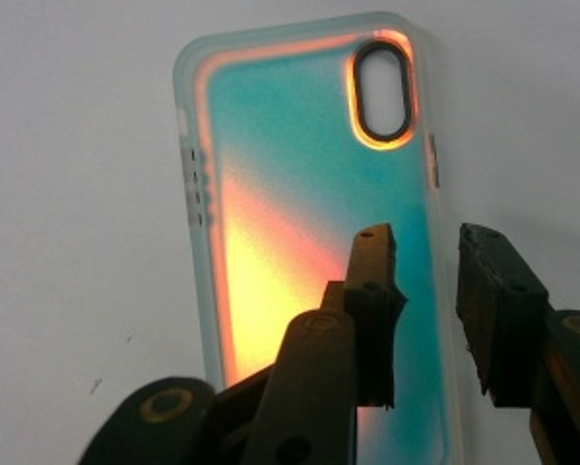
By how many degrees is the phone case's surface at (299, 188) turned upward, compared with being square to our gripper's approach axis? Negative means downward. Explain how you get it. Normal (right, down, forward): [-0.28, 0.03, -0.96]
Fingers: [0.21, -0.31, 0.93]
Result: 16
